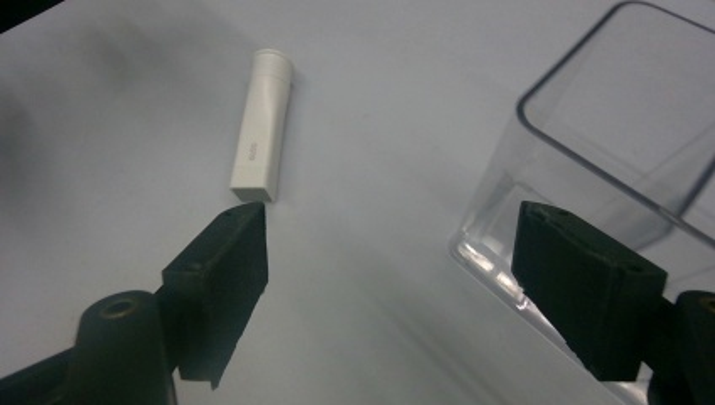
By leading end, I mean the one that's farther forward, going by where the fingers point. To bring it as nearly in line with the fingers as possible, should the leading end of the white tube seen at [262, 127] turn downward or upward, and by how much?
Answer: turn it 48 degrees downward
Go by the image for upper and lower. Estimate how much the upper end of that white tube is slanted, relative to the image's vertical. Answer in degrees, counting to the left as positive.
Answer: -9
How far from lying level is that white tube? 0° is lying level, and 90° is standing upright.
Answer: 2 degrees
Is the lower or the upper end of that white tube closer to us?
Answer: the lower end
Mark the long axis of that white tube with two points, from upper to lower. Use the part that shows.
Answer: [275, 50] and [249, 201]
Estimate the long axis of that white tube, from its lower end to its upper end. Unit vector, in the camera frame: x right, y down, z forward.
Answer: [0.03, -0.91, 0.41]
